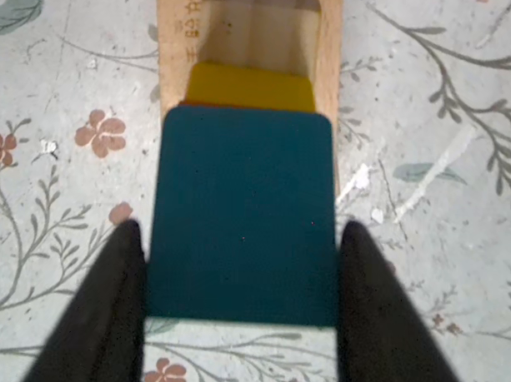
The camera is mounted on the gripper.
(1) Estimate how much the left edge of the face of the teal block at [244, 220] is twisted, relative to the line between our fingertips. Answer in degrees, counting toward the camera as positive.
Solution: 0
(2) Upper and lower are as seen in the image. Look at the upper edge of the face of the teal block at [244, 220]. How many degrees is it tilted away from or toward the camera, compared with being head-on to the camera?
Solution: 11 degrees away.
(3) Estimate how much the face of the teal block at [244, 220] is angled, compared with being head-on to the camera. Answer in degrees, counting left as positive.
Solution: -1
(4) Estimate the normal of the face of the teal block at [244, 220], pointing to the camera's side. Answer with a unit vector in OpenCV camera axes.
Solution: x=0.03, y=-0.23, z=-0.97
